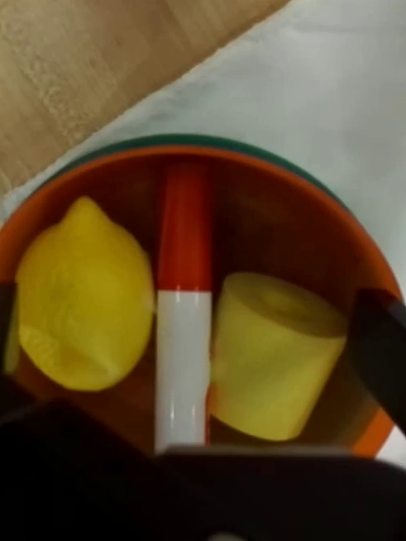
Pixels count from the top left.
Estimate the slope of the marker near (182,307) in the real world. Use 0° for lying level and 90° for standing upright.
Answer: 24 deg
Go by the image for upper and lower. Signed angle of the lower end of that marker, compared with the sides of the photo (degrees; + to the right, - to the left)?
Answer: -2
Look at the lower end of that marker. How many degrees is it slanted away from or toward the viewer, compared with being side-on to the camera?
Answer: away from the viewer by 4 deg
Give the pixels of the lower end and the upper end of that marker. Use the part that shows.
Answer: (177,453) and (187,168)
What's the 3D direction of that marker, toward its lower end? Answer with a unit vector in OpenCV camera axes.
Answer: [-0.04, 1.00, 0.01]
